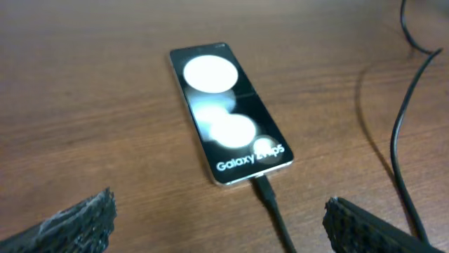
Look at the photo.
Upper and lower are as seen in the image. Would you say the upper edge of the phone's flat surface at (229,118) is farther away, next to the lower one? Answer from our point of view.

Yes

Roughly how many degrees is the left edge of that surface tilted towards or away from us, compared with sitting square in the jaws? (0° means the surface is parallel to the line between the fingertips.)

Towards us by 5 degrees

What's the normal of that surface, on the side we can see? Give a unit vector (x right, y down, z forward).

[0.09, -0.57, -0.82]

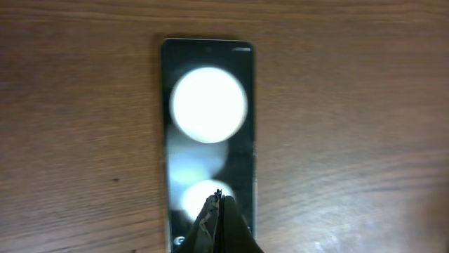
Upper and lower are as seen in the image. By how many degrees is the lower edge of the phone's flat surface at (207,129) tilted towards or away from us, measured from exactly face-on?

Away from us by 6 degrees

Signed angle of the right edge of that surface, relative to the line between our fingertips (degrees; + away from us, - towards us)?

13

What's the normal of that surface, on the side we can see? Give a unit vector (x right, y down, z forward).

[0.23, 0.09, -0.97]

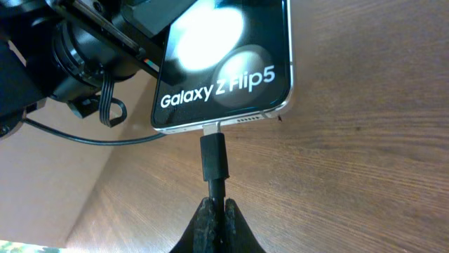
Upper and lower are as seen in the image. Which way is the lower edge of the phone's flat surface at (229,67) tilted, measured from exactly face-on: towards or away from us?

Towards us

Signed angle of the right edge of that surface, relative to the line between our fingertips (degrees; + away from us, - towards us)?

-30

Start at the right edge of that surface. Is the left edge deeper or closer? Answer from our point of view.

Deeper

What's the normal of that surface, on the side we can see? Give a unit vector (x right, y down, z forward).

[-0.50, -0.33, -0.80]

